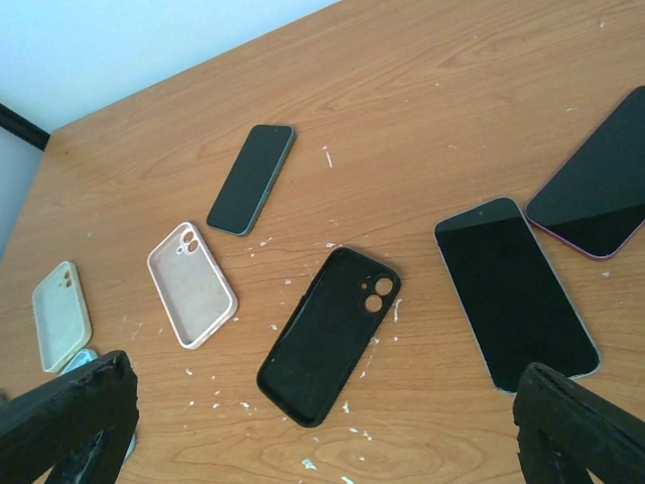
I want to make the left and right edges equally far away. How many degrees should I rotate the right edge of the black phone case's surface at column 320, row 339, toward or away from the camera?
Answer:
turn it 24 deg away from the camera
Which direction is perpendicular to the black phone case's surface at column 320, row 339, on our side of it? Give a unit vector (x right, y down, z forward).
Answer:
[-0.40, -0.40, -0.83]
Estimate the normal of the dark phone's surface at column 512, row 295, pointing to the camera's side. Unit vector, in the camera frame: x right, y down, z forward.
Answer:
[-0.42, -0.38, -0.83]
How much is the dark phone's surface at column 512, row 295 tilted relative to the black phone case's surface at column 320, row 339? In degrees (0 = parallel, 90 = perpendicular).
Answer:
1 deg
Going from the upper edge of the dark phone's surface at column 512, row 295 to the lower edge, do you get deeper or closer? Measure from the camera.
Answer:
closer
